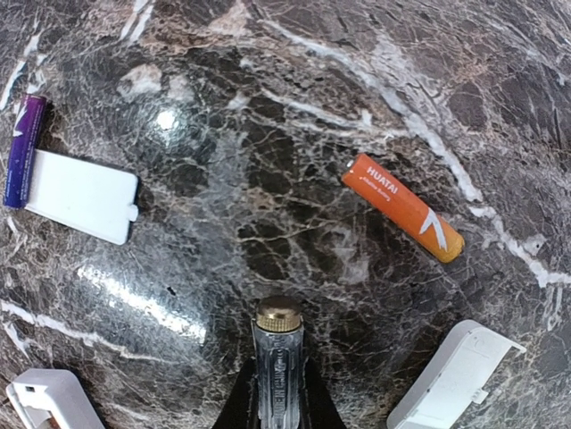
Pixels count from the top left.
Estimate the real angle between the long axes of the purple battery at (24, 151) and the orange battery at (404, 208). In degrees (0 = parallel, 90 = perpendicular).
70 degrees
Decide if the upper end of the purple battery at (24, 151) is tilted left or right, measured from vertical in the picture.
Right
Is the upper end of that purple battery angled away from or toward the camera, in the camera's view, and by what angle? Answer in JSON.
{"direction": "toward", "degrees": 6}
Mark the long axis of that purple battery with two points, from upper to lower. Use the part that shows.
(36, 95) and (16, 208)
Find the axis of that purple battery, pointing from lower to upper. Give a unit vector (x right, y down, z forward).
x=0.28, y=-0.95, z=-0.12
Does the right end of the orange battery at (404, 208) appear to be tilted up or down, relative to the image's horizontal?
Down
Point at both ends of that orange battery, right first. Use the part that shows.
(458, 254) and (349, 164)
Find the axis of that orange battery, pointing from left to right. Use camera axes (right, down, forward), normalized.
x=0.81, y=0.59, z=0.03
